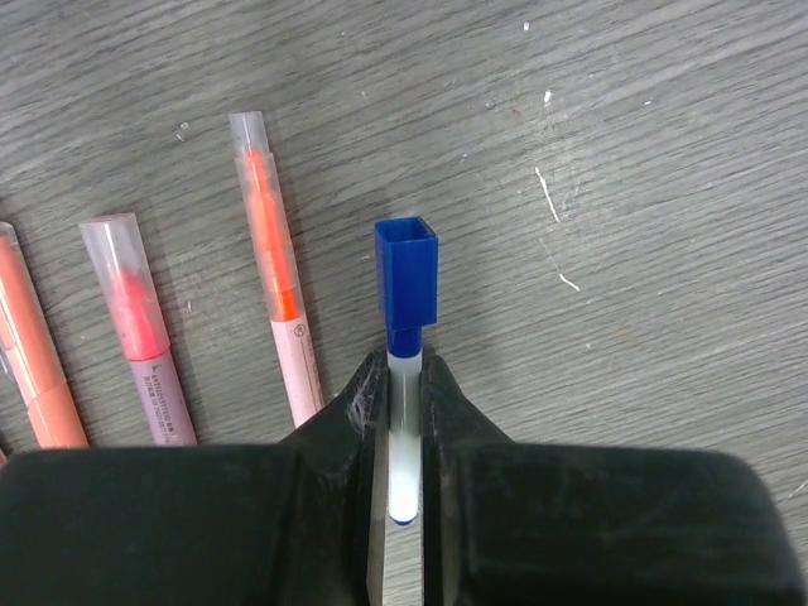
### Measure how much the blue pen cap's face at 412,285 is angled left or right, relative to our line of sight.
13° right.

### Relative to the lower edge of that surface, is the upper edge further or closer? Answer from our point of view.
Closer.

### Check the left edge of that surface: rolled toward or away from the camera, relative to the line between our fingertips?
Toward.

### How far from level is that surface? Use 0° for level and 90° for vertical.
11°.

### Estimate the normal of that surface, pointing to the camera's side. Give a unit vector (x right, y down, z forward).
(0.20, 0.43, -0.88)

